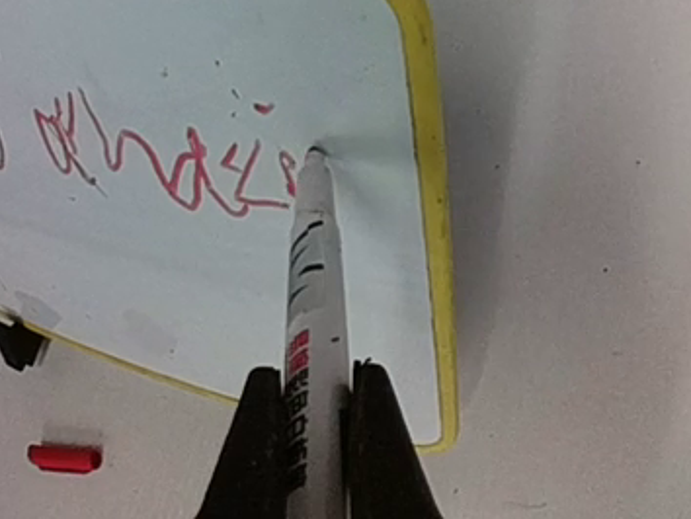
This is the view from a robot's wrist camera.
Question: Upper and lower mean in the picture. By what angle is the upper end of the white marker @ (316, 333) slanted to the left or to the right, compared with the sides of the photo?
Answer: 0 deg

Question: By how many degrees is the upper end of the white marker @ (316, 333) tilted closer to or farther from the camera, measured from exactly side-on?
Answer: 57 deg farther

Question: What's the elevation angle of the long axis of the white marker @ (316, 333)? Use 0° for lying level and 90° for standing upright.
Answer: 39 deg

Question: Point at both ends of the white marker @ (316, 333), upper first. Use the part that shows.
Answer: (315, 149) and (318, 518)

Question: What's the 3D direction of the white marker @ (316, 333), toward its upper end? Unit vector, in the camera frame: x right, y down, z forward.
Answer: [-0.04, -0.54, 0.84]

